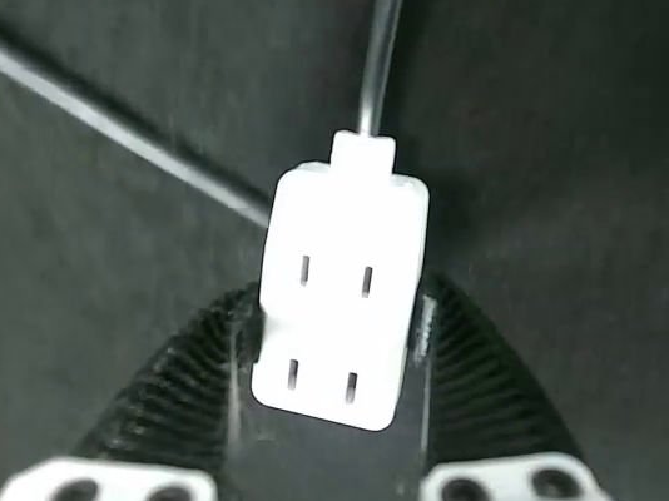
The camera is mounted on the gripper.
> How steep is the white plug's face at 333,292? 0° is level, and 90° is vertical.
21°
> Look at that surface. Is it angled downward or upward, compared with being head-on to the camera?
downward
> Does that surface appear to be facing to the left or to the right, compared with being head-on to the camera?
to the left
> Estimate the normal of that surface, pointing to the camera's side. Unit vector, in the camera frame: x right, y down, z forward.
(-0.19, 0.27, -0.94)
